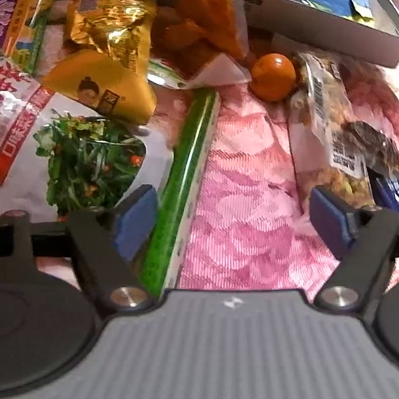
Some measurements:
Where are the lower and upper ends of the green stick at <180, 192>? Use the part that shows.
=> <155, 296> and <208, 87>
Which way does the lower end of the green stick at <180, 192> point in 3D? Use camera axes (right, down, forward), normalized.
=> (-0.19, 0.85, -0.49)
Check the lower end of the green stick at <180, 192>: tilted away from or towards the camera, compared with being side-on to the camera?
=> towards
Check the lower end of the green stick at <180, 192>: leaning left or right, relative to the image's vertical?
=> left
